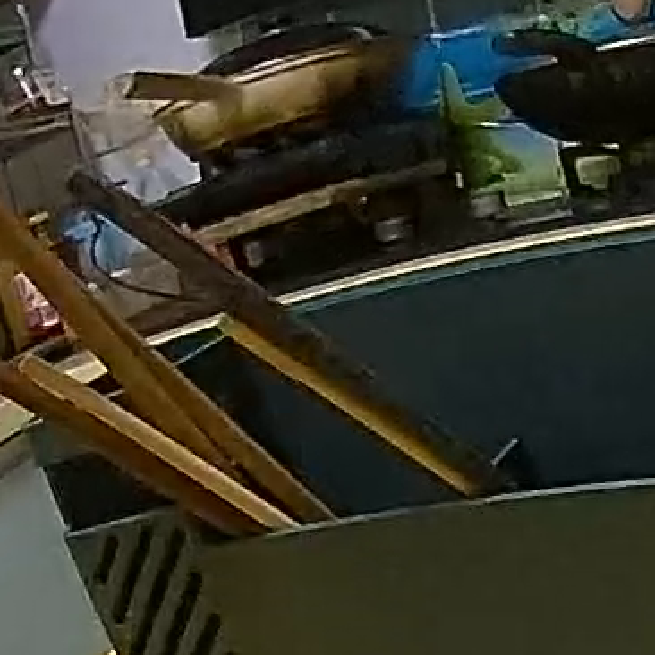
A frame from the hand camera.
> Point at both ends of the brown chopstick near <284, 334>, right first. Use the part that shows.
<494, 504> and <73, 174>
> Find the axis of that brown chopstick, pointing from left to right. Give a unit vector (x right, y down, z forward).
[0.77, 0.64, 0.00]
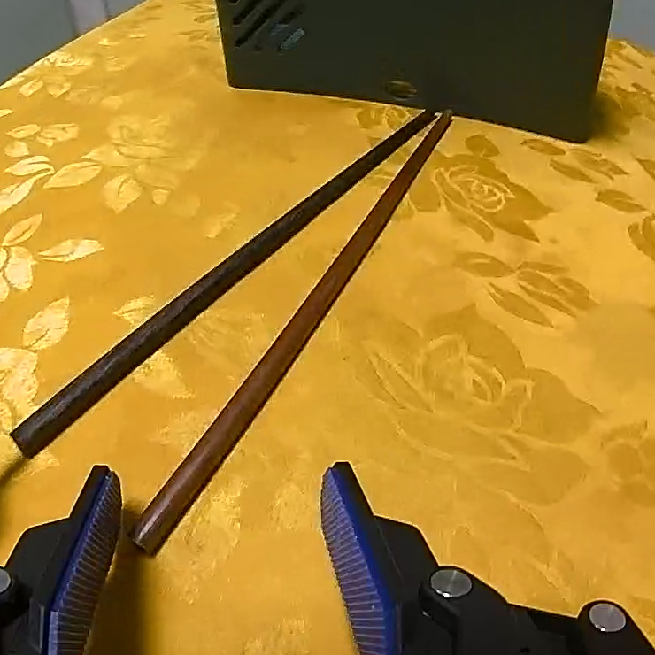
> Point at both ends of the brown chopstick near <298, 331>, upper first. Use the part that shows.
<449, 111> and <138, 547>
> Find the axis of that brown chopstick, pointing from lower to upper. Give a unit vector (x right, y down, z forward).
[0.44, -0.66, 0.61]
